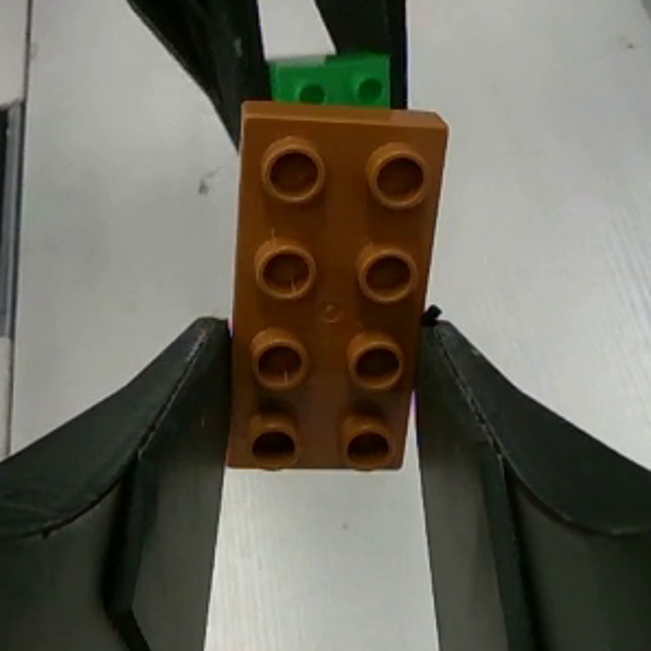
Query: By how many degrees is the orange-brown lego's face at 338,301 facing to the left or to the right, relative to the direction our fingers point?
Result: Right by 4°
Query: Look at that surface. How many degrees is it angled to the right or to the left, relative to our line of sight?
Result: Right by 4°
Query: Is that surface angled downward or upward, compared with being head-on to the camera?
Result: Down
